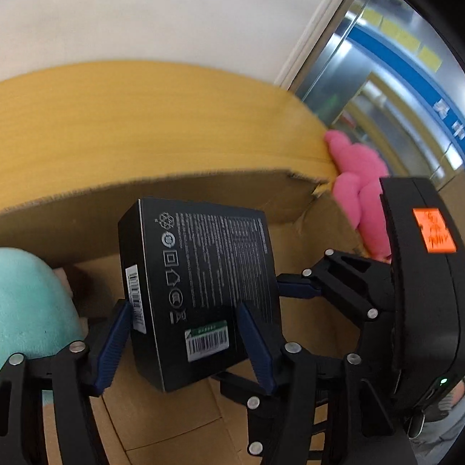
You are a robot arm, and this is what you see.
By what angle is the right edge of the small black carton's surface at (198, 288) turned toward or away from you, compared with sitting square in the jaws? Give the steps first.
Normal (right, down, forward): [0.67, -0.24, -0.71]
Line between the fingertips: [0.97, 0.01, 0.23]
Result: 29° away
